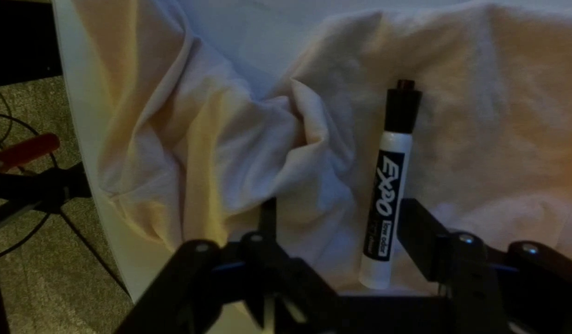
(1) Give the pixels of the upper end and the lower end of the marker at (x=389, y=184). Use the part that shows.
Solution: (x=406, y=79) and (x=372, y=288)
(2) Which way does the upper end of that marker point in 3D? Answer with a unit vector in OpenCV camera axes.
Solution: x=0.09, y=-0.97, z=-0.23
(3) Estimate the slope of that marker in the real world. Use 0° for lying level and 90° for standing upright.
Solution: 10 degrees
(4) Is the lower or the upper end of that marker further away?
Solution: the lower end
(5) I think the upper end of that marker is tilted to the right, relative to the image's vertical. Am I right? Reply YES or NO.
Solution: YES
